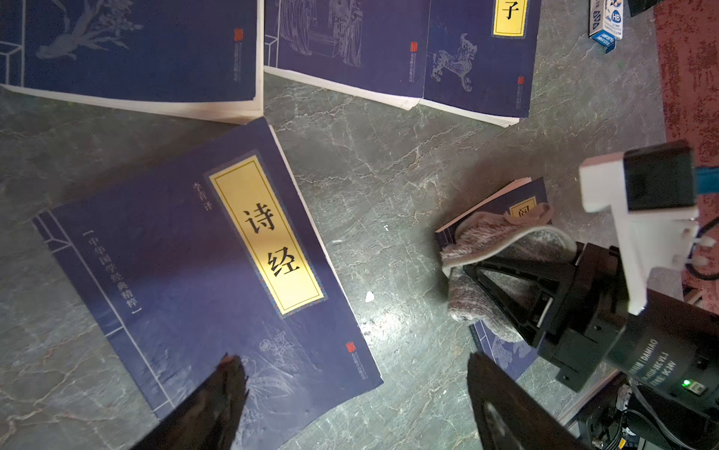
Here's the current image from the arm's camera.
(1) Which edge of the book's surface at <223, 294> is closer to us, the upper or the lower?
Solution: the upper edge
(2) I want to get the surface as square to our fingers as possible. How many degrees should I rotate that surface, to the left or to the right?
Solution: turn it 16° to the left
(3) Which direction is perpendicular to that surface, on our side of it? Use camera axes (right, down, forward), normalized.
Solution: [0.27, 0.12, -0.95]
